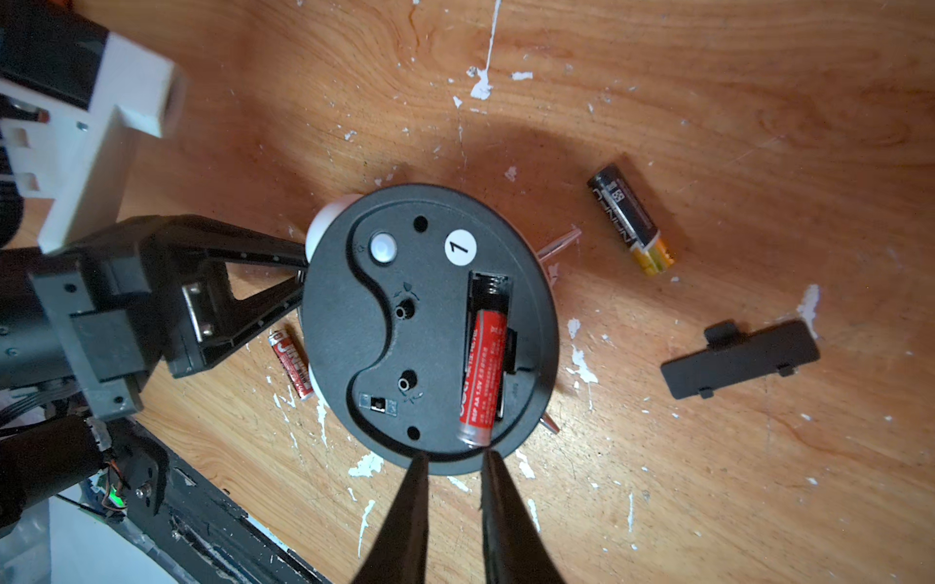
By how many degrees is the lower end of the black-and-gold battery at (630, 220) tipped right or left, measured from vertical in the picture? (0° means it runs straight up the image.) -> right by 31 degrees
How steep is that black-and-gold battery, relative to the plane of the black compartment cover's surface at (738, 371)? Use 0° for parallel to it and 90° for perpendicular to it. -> 0 degrees
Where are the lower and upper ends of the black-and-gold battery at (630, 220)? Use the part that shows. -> (662, 272) and (600, 169)
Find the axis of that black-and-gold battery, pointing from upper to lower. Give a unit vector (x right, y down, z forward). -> [0.52, 0.85, -0.01]
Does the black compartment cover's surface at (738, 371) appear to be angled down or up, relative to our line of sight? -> down
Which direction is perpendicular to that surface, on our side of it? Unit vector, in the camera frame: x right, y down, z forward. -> [-0.31, 0.18, -0.93]
